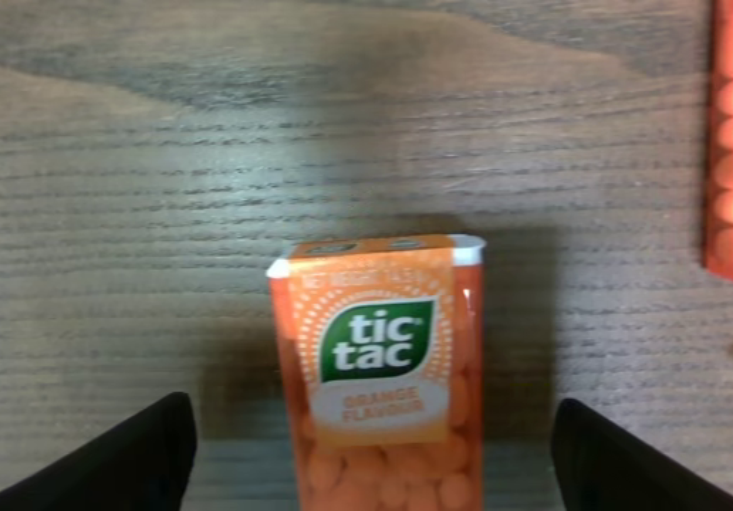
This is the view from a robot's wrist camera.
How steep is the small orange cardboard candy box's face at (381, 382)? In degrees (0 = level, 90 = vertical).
2°
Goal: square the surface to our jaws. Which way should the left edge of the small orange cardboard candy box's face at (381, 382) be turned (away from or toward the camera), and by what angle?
Turn it away from the camera by 2°
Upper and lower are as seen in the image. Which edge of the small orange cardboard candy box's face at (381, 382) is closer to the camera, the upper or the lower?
Upper
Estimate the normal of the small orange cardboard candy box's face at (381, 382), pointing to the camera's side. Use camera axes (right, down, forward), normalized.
x=-0.02, y=0.22, z=-0.97
